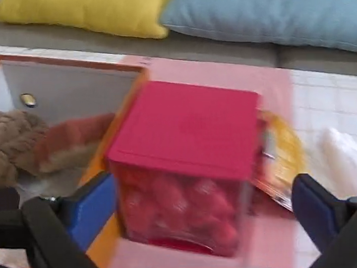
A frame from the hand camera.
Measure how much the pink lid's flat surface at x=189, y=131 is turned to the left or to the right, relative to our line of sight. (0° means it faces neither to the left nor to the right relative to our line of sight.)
1° left
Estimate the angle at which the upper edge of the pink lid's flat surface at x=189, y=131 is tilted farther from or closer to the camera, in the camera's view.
48° farther
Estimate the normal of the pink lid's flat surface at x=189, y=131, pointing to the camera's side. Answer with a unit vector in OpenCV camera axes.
x=-0.03, y=-0.74, z=-0.67
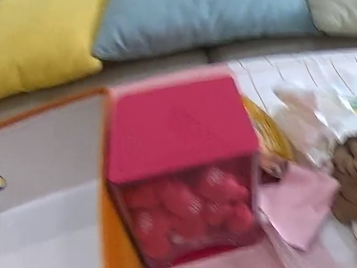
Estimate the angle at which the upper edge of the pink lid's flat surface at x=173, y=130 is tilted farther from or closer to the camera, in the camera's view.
53° farther
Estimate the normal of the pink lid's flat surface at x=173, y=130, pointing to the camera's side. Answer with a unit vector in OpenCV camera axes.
x=-0.13, y=-0.78, z=-0.61
